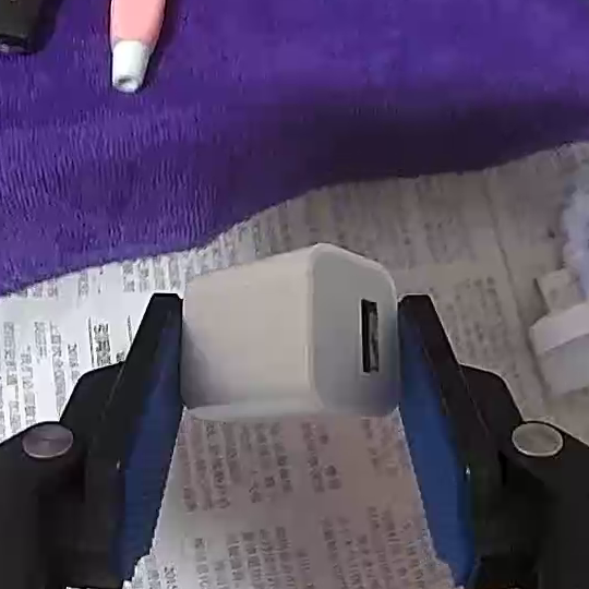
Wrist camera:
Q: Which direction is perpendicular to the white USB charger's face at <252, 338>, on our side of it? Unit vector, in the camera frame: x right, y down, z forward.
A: (-0.56, -0.13, -0.82)
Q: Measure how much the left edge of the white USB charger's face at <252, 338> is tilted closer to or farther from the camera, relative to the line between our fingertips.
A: 35 degrees farther
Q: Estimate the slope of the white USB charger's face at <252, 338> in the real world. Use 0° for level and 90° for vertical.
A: 48 degrees
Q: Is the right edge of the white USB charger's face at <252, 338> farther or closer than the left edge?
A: Closer
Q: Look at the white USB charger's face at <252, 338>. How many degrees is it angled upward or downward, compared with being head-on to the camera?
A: 6 degrees up
